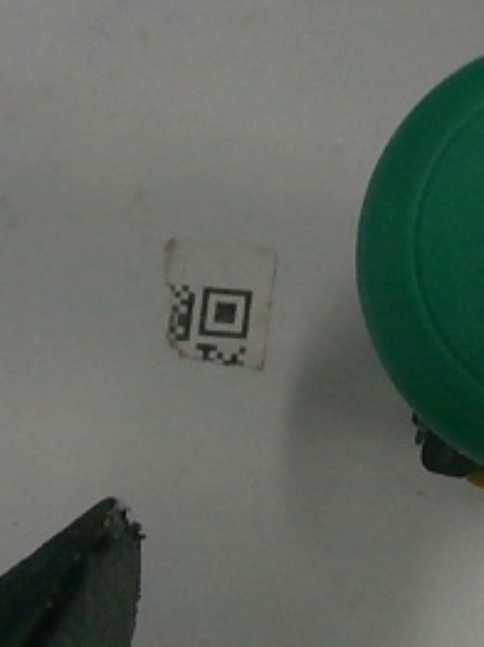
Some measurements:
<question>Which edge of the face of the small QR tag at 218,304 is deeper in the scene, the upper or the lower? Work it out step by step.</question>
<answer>Normal (right, down, forward): x=-0.23, y=-0.16, z=-0.96
Result: upper</answer>
